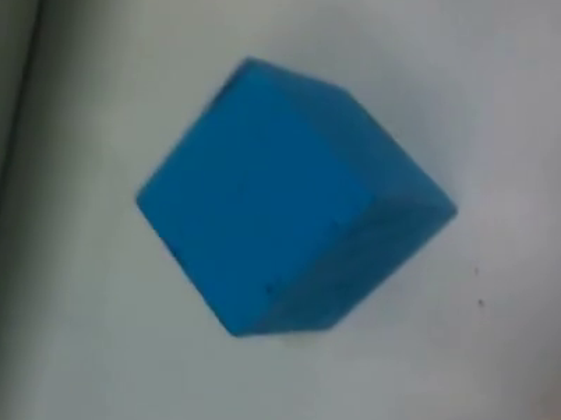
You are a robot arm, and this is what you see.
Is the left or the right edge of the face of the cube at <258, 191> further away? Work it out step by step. Normal (right, down, forward): [-0.50, -0.02, -0.87]
Result: The left edge
